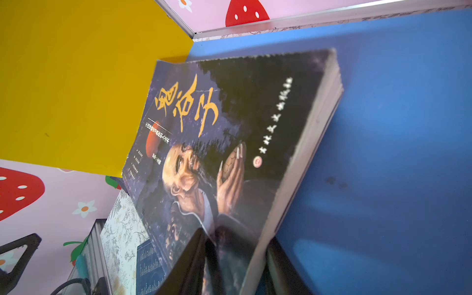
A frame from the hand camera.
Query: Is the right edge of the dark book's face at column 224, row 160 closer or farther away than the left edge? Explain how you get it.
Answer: Normal (right, down, forward): x=-0.66, y=-0.19, z=-0.73
Result: Closer.
